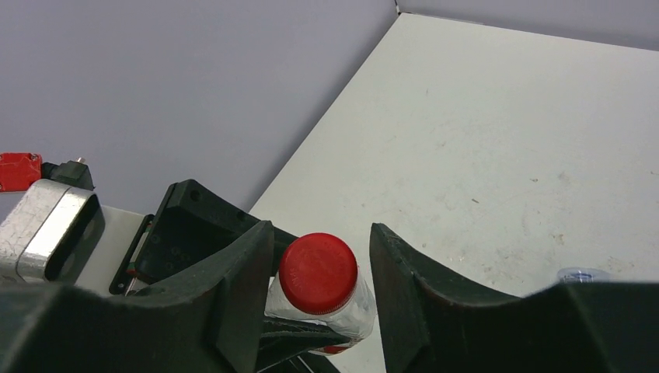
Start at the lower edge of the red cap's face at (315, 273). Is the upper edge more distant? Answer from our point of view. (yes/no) yes
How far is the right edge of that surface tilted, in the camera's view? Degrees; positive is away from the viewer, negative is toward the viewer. -8
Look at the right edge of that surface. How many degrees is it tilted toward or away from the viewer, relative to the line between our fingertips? toward the viewer by 6 degrees
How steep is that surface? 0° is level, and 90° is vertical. 20 degrees
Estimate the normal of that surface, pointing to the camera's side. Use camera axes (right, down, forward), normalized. (-0.10, -0.46, -0.88)
